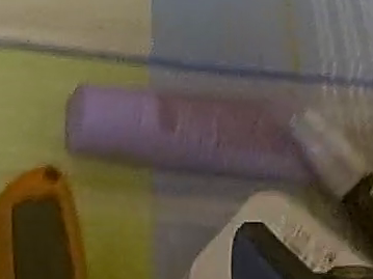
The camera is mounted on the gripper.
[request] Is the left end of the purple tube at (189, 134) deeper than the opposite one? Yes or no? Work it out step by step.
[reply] Ends: left (65, 116); right (313, 151)
Axis, right to left (right, down, forward): x=-0.91, y=-0.13, z=-0.41
Result: No
